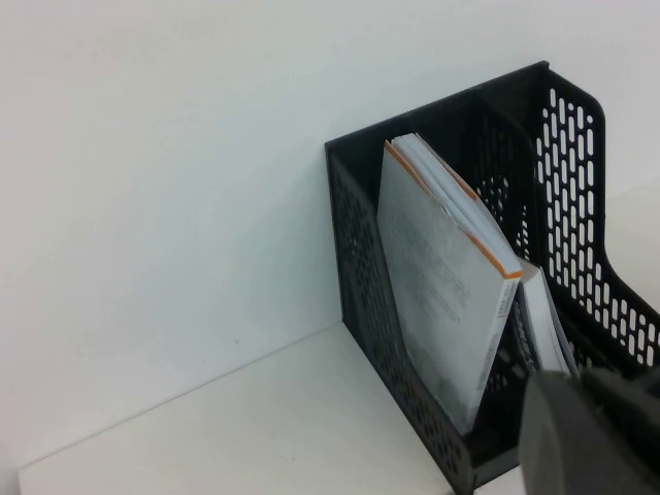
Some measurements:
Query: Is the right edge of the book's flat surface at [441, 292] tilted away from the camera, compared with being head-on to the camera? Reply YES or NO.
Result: NO
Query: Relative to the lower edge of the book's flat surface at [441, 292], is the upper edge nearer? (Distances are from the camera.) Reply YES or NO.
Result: YES
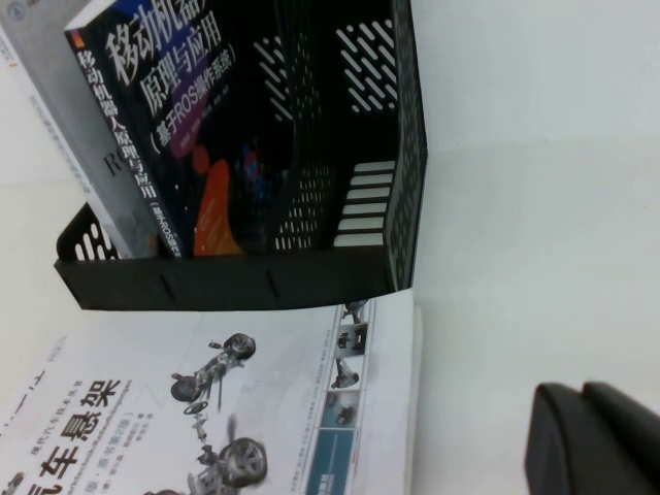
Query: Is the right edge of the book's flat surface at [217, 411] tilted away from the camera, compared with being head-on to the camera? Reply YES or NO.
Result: NO
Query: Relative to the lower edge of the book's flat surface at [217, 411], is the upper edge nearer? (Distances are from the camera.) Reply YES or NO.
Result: NO
